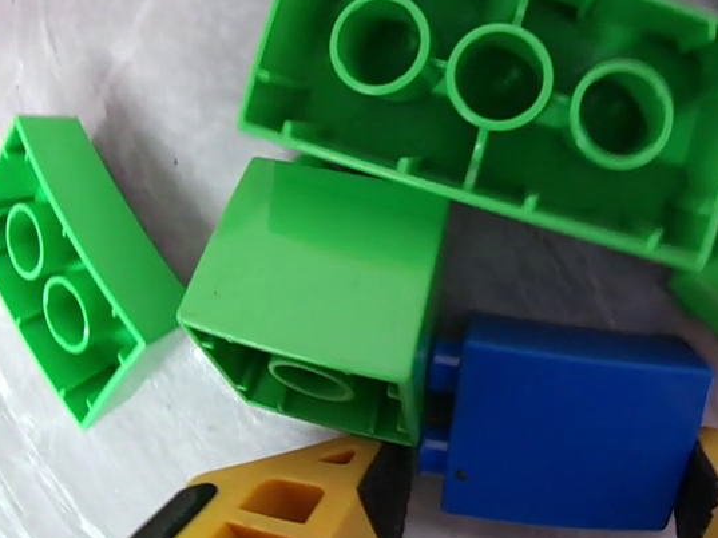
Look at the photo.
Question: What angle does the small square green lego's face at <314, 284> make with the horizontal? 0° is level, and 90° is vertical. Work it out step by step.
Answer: Normal (right, down, forward): [-0.11, -0.54, -0.84]
Up: [-0.26, 0.22, -0.94]
Result: 46°

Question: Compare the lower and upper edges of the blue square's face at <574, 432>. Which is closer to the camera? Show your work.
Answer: Normal (right, down, forward): [-0.25, 0.21, -0.95]
Result: the upper edge

